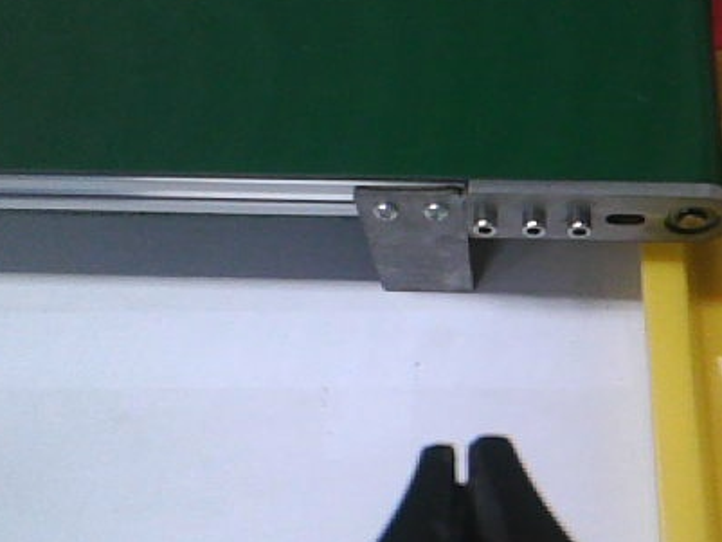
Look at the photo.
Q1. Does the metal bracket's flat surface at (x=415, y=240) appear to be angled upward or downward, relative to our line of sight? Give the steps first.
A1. Normal (right, down, forward): x=-0.09, y=0.89, z=-0.45
Result: down

